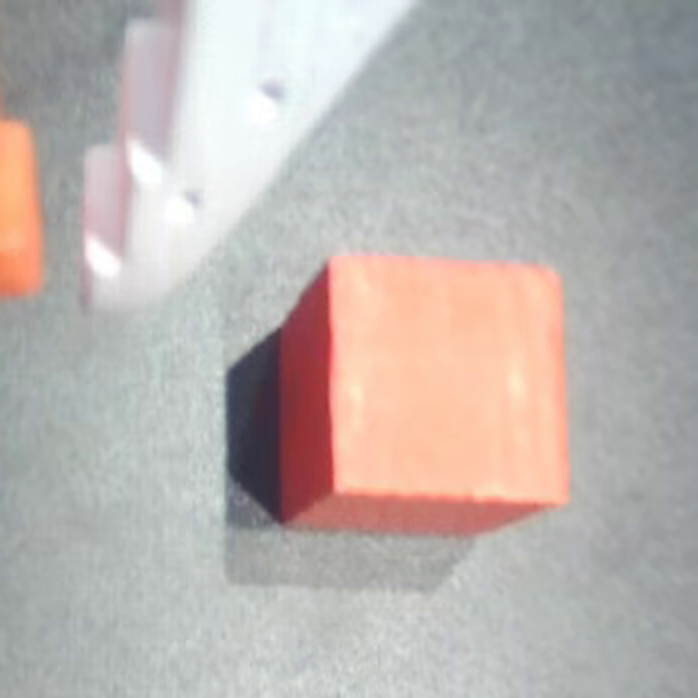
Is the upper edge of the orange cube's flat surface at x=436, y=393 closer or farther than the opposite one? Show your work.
Normal (right, down, forward): [0.20, -0.32, -0.93]
Result: farther
